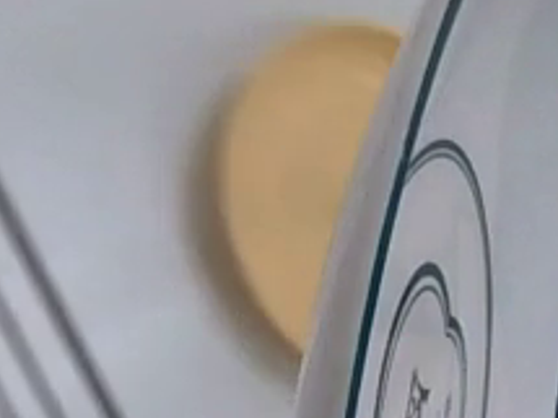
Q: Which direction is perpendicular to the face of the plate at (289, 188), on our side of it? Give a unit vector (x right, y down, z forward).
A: x=0.55, y=-0.26, z=-0.80
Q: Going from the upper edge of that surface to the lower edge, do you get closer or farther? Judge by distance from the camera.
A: Closer
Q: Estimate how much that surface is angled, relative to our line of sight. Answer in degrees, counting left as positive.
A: -35
